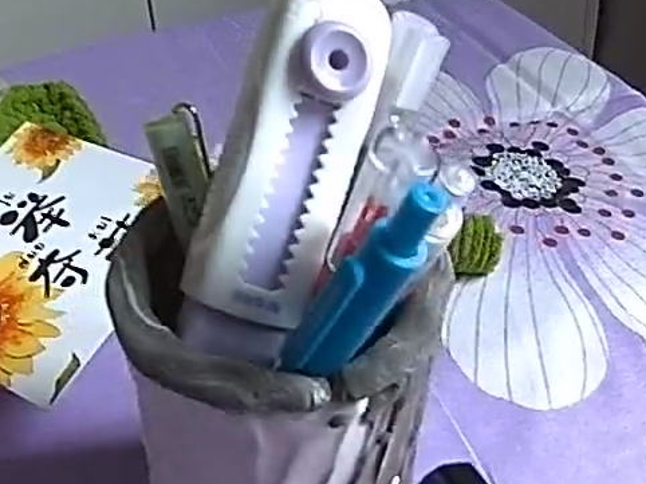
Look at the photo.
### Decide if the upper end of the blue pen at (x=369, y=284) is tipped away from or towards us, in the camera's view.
Towards us.

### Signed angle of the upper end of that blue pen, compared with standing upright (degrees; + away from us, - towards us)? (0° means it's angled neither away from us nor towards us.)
1

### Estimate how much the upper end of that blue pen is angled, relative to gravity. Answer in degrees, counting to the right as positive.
26

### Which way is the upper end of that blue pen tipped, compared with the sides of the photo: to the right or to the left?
To the right.

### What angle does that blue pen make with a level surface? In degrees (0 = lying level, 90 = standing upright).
64°.

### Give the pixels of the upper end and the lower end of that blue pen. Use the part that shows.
(x=440, y=186) and (x=295, y=380)

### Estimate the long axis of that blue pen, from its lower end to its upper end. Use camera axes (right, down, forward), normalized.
[0.45, -0.67, -0.58]

